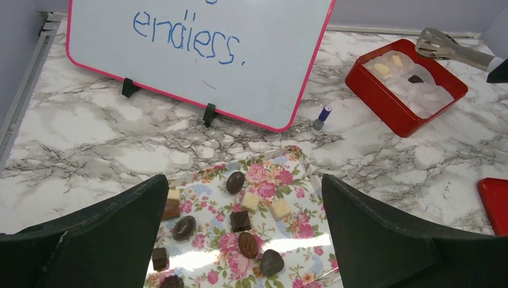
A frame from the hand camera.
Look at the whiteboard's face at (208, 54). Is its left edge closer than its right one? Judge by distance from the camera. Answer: No
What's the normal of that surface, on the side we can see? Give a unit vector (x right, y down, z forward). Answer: x=-0.15, y=0.25, z=-0.96
